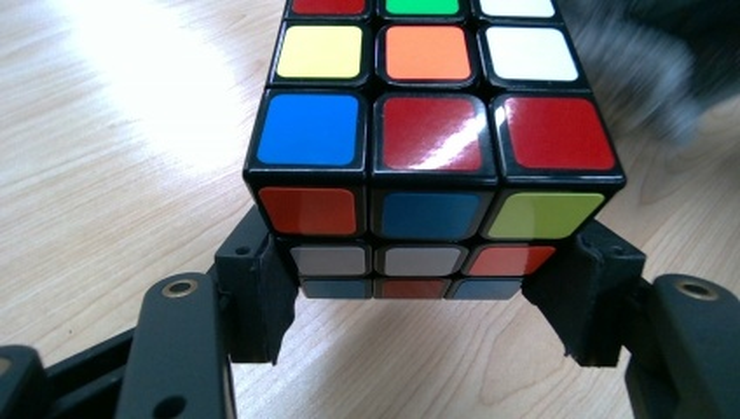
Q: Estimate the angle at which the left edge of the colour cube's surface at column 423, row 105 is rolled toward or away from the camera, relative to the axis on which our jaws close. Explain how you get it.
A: Normal (right, down, forward): (0.00, -0.44, -0.90)
Line between the fingertips: (1.00, 0.01, 0.00)
Result: 0°
